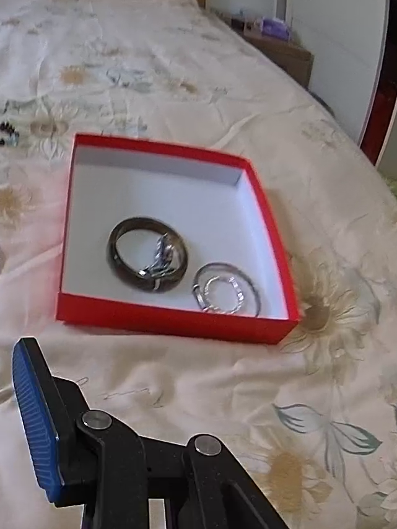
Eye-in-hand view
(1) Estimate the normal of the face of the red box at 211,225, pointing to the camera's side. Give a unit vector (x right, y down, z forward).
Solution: x=0.33, y=-0.62, z=-0.71
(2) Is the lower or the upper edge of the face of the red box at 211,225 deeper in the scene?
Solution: The upper edge.
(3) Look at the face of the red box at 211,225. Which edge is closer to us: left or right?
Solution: The left edge.
